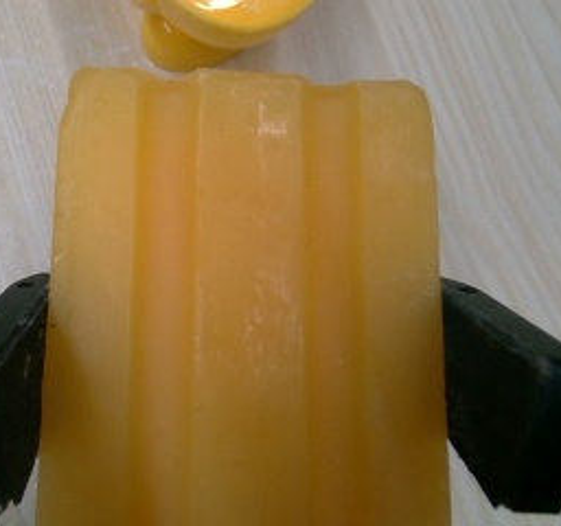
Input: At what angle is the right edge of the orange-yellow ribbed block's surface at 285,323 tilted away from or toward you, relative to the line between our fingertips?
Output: away from me by 2 degrees
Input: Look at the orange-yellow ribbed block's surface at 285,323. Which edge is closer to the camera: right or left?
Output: the left edge
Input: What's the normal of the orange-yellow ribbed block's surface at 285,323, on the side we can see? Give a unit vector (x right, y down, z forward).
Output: [0.23, -0.10, -0.97]
